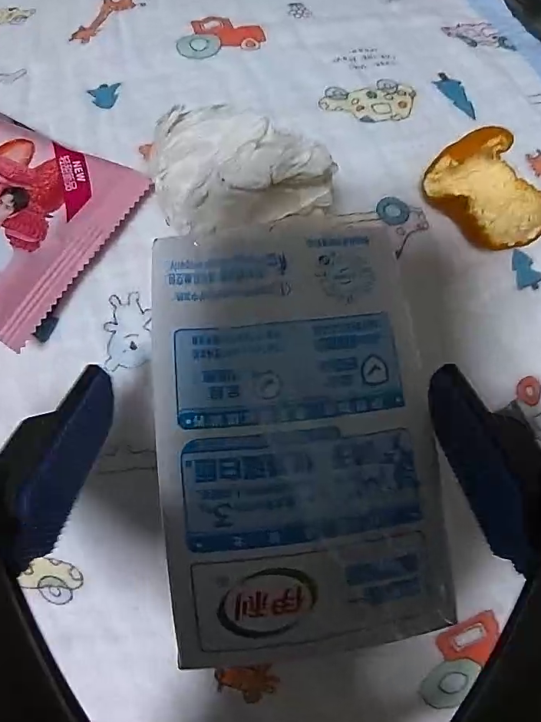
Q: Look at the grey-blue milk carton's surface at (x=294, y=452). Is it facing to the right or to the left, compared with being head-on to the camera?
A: right
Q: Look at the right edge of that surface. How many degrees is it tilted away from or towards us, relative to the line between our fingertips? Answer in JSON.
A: {"direction": "away", "degrees": 4}
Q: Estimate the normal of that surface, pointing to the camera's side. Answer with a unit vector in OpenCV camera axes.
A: x=0.10, y=-0.25, z=-0.96
